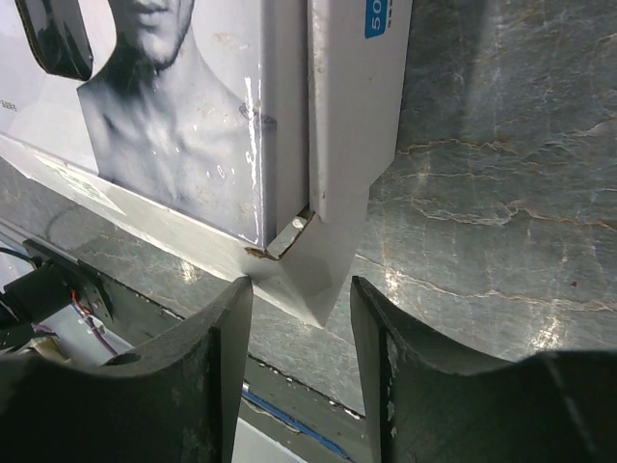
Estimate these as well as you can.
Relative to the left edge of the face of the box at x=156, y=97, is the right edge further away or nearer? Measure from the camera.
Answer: nearer
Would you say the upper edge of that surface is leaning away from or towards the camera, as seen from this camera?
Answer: towards the camera
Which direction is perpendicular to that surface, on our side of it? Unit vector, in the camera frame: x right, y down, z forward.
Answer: (-0.57, 0.38, -0.73)
